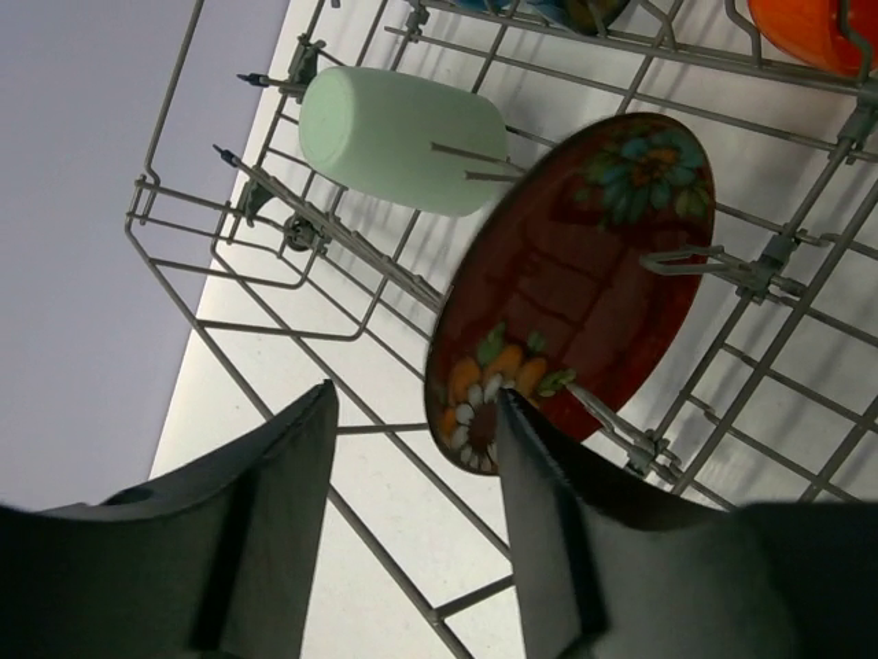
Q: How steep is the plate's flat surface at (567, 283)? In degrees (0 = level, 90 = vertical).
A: 73 degrees
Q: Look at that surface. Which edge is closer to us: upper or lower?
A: The upper edge
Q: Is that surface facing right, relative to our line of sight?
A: Yep
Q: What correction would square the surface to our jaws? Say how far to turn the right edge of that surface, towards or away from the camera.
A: Turn it towards the camera by 27 degrees
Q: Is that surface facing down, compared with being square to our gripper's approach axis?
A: Nope
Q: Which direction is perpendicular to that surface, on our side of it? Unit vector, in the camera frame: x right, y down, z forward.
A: (0.44, 0.45, -0.78)
